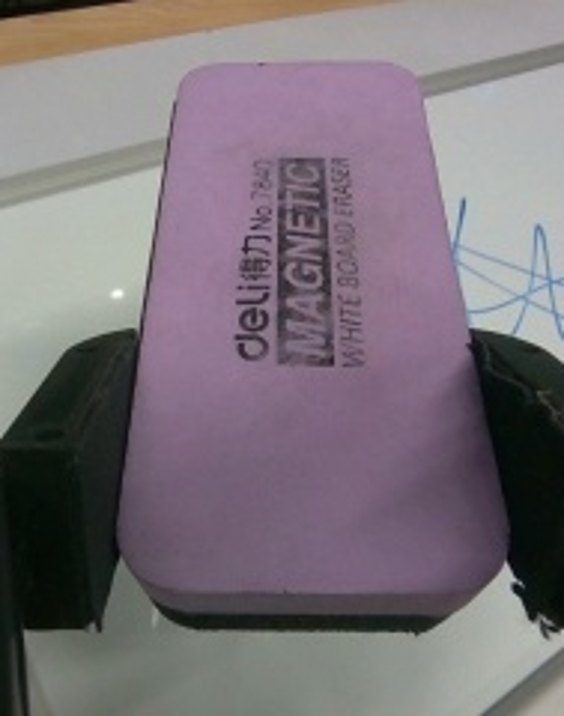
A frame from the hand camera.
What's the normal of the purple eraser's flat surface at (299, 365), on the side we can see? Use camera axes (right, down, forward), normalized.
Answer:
[0.05, -0.51, -0.86]
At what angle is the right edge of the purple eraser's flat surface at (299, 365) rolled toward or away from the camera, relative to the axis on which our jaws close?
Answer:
0 degrees.
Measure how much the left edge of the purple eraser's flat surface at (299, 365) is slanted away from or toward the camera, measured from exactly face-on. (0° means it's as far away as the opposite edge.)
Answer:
Toward by 5 degrees.
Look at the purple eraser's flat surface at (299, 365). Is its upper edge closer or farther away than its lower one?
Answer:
Farther away.
